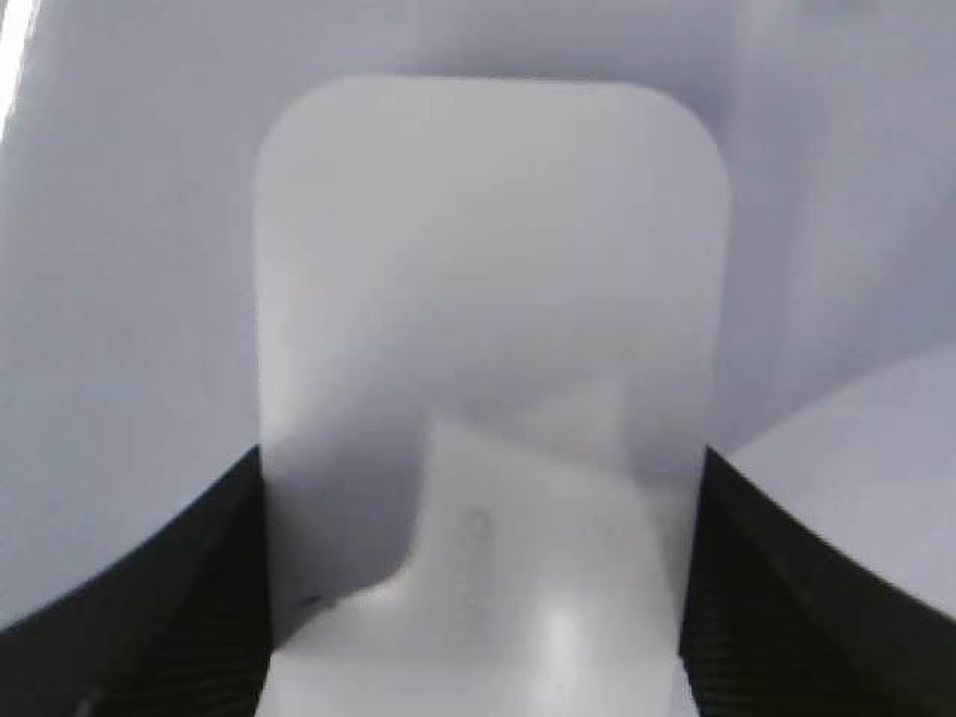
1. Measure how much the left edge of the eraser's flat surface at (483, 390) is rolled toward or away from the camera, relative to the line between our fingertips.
Away from the camera by 3 degrees.
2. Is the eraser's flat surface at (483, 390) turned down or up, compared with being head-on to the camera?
Down.
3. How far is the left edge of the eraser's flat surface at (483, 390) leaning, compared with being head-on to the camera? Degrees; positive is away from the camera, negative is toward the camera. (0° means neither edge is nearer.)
1
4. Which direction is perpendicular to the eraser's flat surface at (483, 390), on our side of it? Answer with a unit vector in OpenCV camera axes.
[-0.02, 0.26, -0.96]
